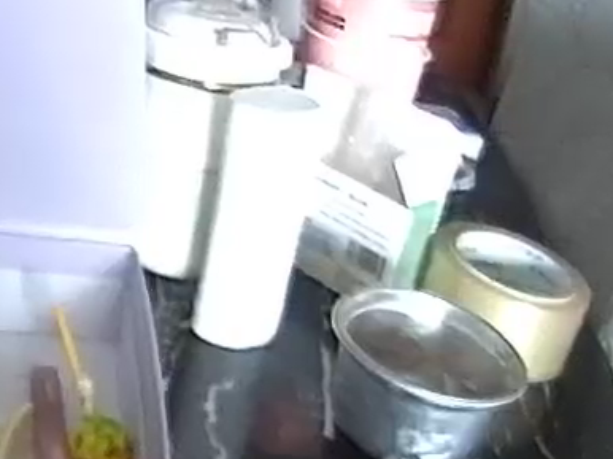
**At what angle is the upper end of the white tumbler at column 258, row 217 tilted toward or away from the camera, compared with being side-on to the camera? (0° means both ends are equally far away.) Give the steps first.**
Ends: upper column 282, row 84; lower column 229, row 349
Axis, lower to upper (right, down, forward): x=0.22, y=-0.89, z=-0.40
Result: Toward the camera by 24°.

